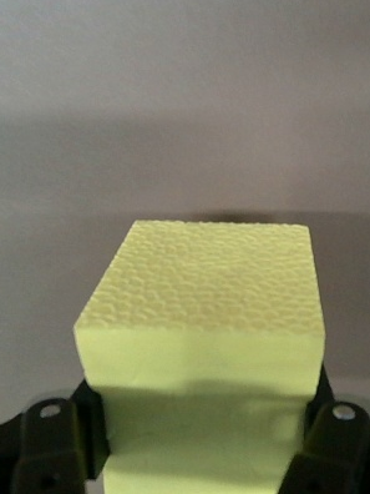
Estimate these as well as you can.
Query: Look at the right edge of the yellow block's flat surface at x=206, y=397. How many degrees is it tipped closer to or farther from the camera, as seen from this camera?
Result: 9 degrees closer to the camera
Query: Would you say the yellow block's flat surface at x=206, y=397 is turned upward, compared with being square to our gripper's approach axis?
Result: no
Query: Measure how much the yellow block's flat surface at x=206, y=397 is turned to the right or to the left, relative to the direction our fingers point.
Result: 4 degrees to the left
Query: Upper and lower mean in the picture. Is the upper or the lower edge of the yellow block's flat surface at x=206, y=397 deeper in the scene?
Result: the lower edge
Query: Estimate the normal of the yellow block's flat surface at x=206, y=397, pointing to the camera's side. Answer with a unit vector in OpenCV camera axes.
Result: x=-0.16, y=0.48, z=-0.86
